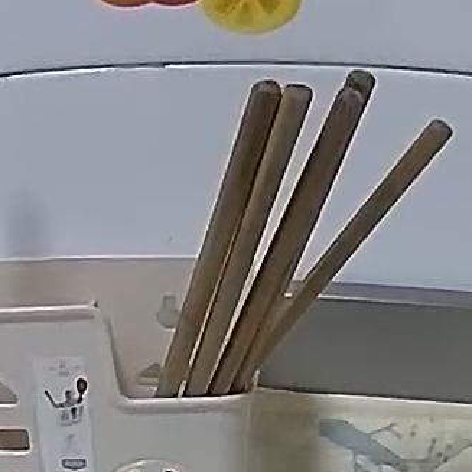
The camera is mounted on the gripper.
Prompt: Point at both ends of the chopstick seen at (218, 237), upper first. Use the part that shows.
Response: (271, 80) and (166, 397)

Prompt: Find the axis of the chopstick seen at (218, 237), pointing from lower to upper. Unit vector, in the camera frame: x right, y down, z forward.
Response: (0.24, -0.71, -0.66)

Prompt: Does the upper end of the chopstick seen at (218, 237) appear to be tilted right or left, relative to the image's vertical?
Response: right

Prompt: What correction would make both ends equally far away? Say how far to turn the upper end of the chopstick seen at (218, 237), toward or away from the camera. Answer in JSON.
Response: {"turn": "away", "degrees": 44}

